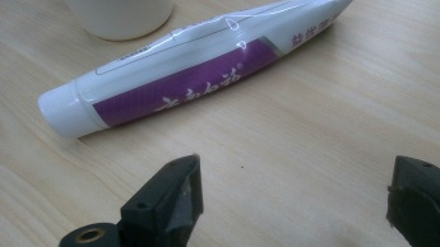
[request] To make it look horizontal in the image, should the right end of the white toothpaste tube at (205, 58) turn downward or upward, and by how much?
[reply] Turn it 21 degrees down
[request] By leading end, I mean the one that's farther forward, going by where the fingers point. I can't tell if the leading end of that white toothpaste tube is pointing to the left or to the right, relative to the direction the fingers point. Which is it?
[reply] Right
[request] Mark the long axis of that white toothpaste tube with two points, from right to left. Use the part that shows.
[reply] (351, 2) and (46, 120)
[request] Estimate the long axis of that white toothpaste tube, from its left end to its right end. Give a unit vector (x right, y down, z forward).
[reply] [0.91, -0.41, 0.07]
